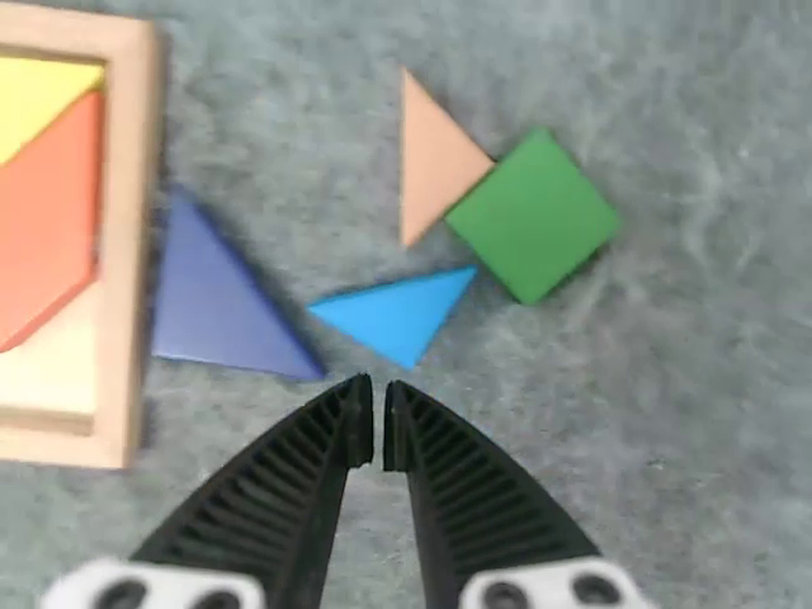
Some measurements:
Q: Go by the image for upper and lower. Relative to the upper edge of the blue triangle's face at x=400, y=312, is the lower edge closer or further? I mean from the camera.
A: further
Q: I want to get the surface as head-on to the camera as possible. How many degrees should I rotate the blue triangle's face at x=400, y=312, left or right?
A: turn it 2° left
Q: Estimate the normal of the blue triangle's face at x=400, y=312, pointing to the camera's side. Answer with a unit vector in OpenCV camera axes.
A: [0.05, 0.17, -0.98]
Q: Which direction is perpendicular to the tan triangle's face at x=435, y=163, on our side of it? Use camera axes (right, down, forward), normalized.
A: [-0.08, 0.20, -0.98]
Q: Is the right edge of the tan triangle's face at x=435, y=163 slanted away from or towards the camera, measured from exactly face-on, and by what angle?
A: 2° towards
